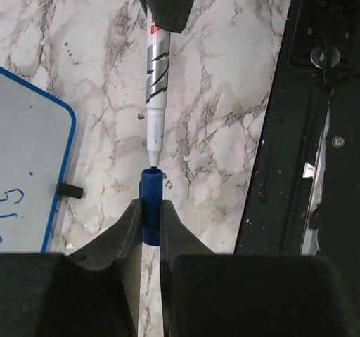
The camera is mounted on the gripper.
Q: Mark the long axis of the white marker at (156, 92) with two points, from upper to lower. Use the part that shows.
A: (160, 7) and (153, 166)
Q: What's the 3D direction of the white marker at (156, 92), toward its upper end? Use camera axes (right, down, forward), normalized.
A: x=0.08, y=-0.92, z=-0.38
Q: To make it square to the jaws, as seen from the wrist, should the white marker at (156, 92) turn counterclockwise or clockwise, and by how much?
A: Turn it 4° CCW.
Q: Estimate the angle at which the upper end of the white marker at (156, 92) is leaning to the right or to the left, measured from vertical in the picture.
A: 2° right.
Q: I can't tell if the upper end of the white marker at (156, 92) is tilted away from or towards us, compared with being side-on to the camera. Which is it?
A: Towards.
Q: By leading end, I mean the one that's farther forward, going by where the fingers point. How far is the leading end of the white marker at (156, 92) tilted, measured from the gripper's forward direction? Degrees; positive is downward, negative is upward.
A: -63
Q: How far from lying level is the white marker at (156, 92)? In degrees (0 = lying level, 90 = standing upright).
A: 34°.
